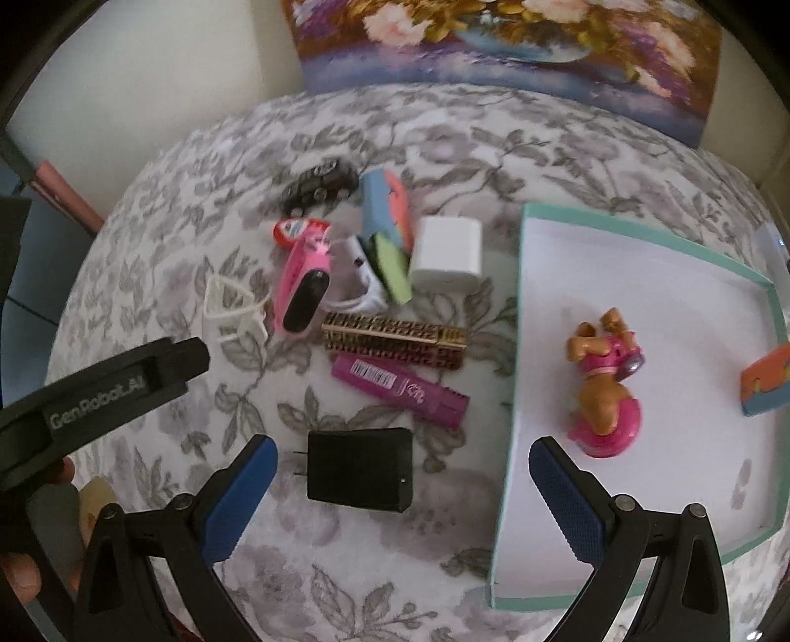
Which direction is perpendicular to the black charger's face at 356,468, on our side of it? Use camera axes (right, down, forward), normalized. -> (-0.27, -0.41, -0.87)
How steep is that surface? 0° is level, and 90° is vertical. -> 6 degrees
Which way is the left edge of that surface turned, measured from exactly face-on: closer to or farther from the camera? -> Farther
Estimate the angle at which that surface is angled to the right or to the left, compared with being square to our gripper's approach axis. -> 18 degrees left
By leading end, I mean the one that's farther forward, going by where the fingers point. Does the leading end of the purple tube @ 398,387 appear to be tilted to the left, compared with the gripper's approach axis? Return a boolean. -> True
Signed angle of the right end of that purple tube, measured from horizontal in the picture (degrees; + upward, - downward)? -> -24
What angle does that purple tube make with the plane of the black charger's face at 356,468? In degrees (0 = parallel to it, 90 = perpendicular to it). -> 4 degrees
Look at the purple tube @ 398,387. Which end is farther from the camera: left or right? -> Left
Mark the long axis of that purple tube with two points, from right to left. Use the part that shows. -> 464,416 and 332,357
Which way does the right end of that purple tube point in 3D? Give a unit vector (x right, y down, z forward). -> (0.88, 0.33, -0.35)
